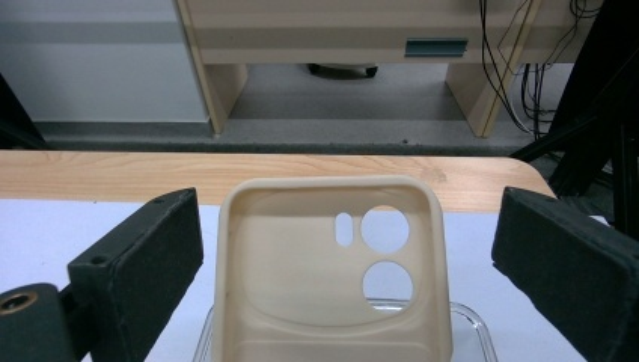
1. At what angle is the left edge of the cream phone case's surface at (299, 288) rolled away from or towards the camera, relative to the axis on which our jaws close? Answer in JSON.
{"direction": "away", "degrees": 2}
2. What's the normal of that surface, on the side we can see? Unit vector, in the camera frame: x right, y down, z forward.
(-0.02, -0.23, -0.97)
